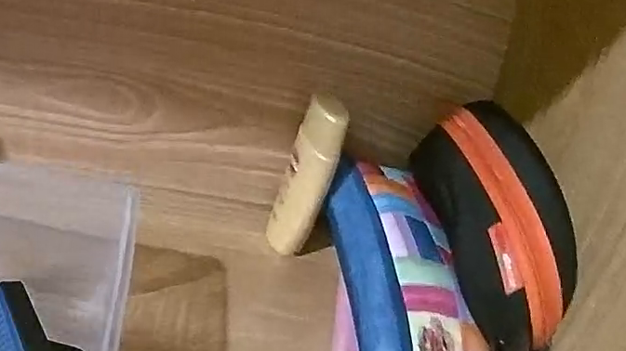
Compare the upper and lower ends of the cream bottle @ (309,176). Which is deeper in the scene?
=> The lower end.
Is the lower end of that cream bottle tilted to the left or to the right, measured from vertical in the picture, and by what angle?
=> To the left by 19 degrees.
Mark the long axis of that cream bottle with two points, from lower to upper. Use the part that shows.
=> (279,253) and (334,97)
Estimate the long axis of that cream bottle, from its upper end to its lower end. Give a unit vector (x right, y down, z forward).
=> [-0.32, 0.82, 0.47]
